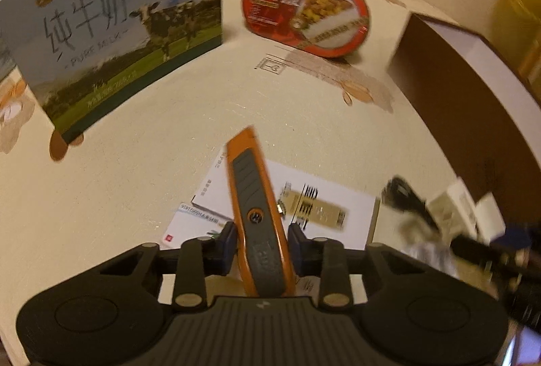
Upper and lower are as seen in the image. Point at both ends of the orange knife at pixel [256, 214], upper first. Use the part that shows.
[238, 129] and [275, 299]
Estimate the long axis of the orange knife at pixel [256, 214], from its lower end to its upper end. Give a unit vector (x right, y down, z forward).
(-0.22, -0.82, 0.52)
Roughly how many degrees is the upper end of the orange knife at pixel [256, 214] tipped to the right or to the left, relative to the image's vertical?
left by 12°
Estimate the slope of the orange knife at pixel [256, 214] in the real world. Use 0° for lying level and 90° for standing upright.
7°
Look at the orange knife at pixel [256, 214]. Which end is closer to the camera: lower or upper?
lower
